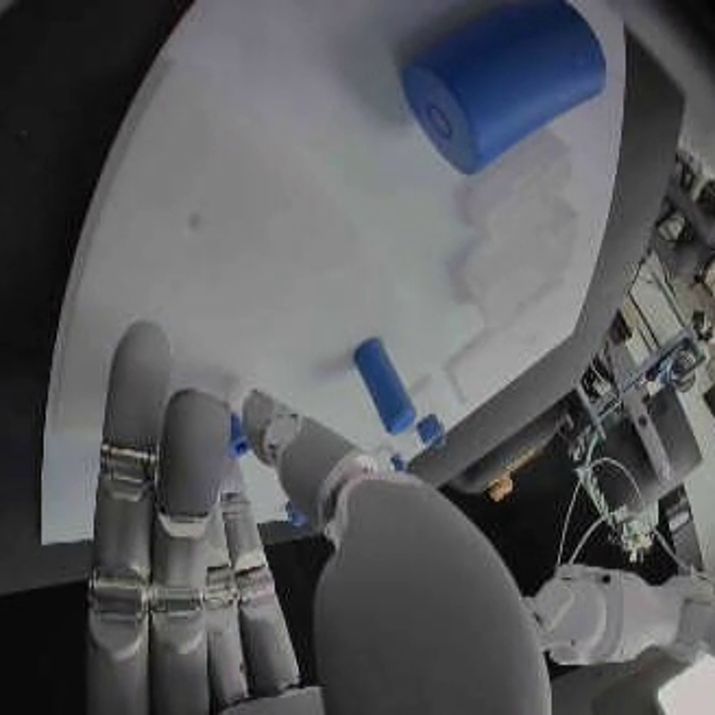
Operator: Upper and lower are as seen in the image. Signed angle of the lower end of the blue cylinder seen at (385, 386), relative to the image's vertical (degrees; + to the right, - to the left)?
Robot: 25
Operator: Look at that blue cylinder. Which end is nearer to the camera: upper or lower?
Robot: the lower end
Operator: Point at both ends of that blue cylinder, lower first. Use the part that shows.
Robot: (404, 430) and (364, 343)
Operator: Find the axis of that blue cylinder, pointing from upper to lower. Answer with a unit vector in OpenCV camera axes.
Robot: [0.42, 0.73, -0.54]
